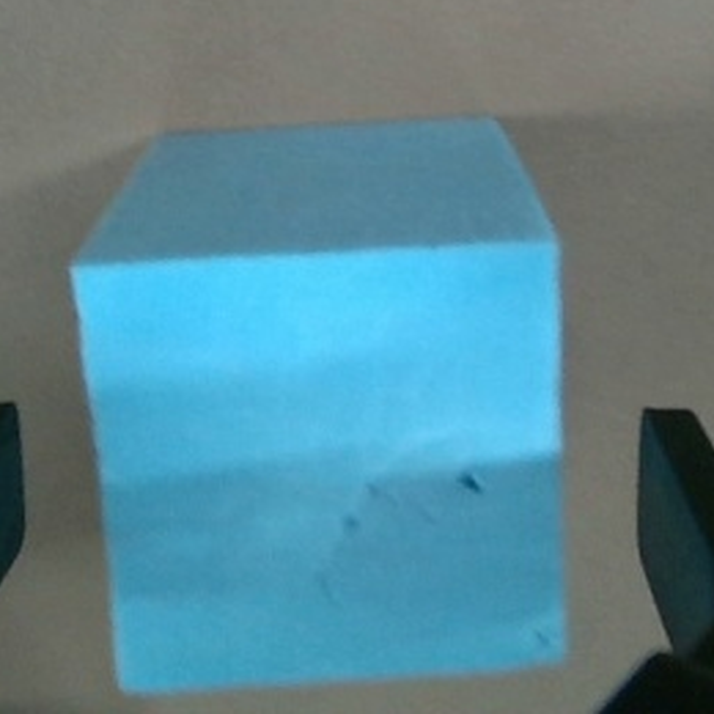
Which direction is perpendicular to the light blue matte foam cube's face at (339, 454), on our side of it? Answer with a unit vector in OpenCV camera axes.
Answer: (0.03, 0.41, -0.91)
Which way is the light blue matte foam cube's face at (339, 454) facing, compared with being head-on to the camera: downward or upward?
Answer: down
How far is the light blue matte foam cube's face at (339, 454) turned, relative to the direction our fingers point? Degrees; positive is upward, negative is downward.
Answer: -4
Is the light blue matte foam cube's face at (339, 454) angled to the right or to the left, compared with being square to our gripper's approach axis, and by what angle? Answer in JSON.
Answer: {"direction": "right", "degrees": 4}
